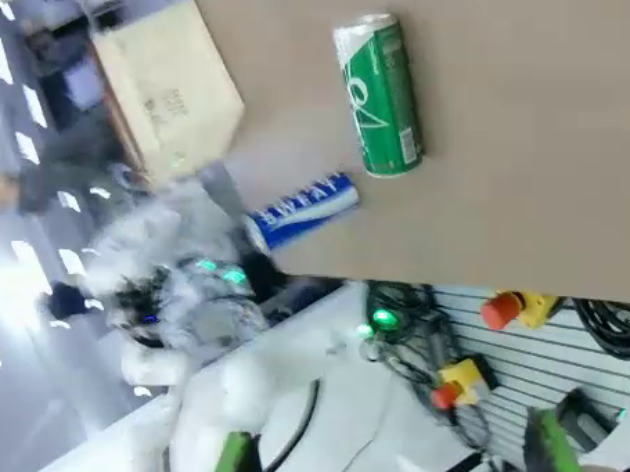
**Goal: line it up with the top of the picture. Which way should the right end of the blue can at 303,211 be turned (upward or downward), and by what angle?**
Turn it 26° down.

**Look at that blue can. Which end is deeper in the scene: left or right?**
Right.

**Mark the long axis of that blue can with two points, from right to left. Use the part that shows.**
355,187 and 252,236

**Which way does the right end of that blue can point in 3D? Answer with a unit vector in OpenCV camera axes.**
[0.87, -0.43, 0.25]

